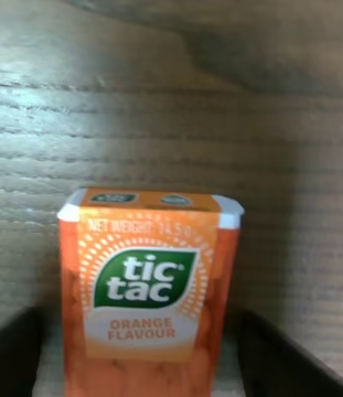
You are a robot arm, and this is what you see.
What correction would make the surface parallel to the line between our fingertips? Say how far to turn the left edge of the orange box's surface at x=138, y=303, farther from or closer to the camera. turn it farther from the camera by 4°
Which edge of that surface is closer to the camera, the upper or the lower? the upper edge
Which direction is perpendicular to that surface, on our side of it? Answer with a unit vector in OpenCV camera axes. x=0.10, y=0.26, z=-0.96
